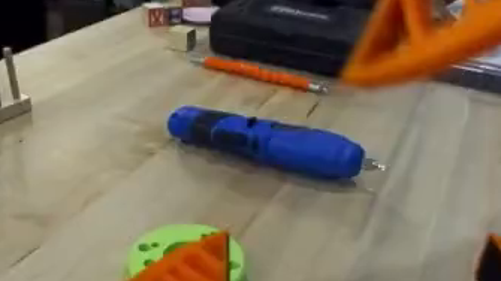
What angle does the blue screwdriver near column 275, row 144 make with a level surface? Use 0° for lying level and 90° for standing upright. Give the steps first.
Ends: left column 168, row 120; right column 383, row 168
Axis, right to left (right, down, forward): (-0.93, -0.21, 0.31)
Up: (0.09, -0.88, -0.46)
Result: 2°
